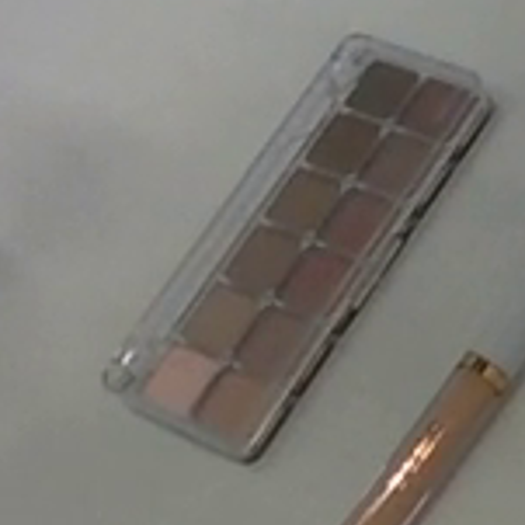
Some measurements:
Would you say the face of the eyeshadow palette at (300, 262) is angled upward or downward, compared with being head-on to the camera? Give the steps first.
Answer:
Normal (right, down, forward): (-0.48, -0.53, -0.70)
Result: Upward
